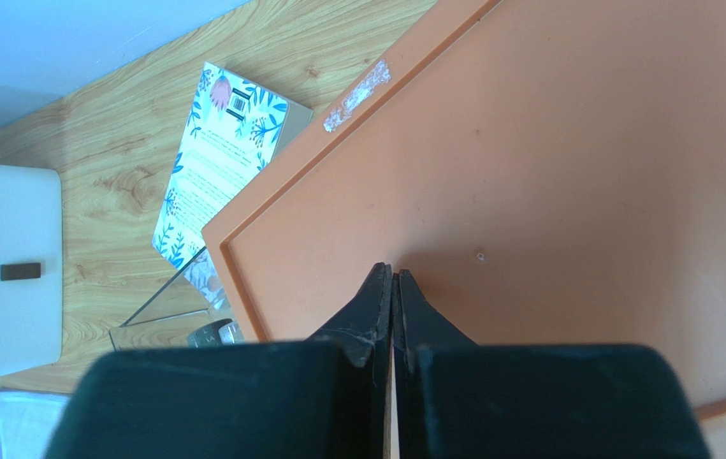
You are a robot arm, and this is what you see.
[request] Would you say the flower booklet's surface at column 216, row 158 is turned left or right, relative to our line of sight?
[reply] left
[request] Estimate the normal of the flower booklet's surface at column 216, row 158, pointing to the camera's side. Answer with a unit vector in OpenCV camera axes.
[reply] (-0.58, 0.00, -0.81)
